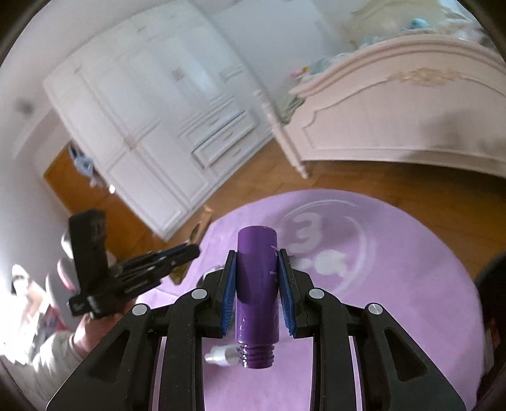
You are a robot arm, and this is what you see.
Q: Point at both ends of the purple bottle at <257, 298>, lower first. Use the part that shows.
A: <256, 369> and <257, 225>
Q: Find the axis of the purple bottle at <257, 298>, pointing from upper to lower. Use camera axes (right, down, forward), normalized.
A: x=-0.01, y=0.87, z=-0.49
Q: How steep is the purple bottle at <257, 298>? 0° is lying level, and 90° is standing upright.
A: 20°
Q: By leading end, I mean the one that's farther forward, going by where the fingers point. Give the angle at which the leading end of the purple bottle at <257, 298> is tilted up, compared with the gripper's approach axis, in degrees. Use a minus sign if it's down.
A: 47
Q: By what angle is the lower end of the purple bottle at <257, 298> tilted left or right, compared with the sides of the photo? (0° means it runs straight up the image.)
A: 0°
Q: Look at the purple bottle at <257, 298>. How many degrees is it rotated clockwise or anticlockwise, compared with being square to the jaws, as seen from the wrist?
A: 1° clockwise
